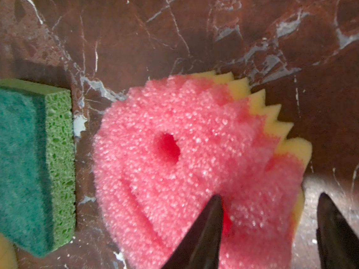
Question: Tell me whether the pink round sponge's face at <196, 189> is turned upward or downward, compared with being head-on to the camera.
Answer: down

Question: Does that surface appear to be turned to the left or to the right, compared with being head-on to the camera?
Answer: left

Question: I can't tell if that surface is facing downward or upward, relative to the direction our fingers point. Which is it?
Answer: up

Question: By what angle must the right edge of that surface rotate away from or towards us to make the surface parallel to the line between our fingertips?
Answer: turn it away from us by 19°

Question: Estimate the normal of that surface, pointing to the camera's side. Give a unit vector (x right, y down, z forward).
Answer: x=-0.65, y=0.18, z=-0.74

